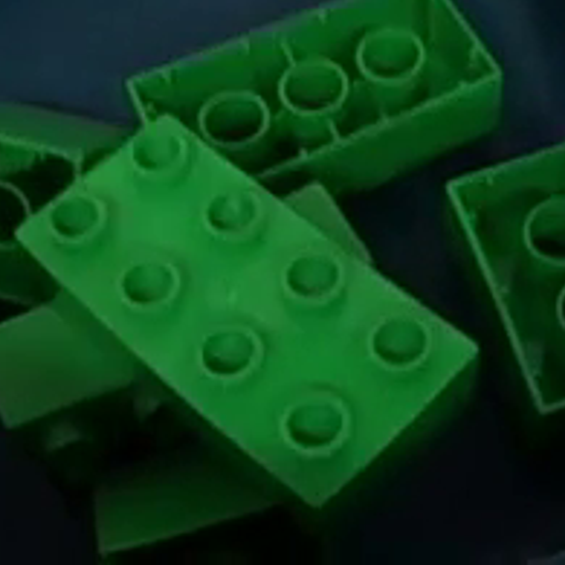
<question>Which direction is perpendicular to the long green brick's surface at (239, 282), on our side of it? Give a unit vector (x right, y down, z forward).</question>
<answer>(-0.10, -0.39, -0.92)</answer>
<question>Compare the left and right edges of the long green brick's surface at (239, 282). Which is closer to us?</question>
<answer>The right edge.</answer>
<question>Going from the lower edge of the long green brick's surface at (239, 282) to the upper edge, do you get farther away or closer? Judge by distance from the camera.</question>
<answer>Farther away.</answer>
